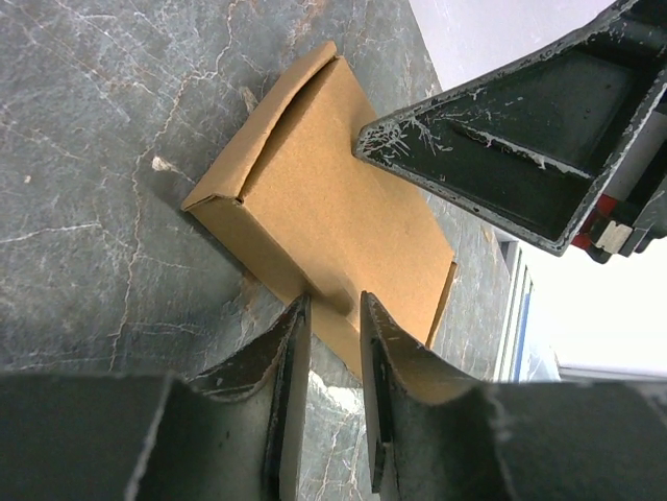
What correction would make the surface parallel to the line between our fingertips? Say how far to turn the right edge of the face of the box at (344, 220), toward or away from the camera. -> turn it 51° toward the camera
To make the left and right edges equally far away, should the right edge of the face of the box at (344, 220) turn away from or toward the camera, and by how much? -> turn it 52° toward the camera
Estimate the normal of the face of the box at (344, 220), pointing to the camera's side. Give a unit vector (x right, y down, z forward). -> (0.77, -0.05, -0.63)
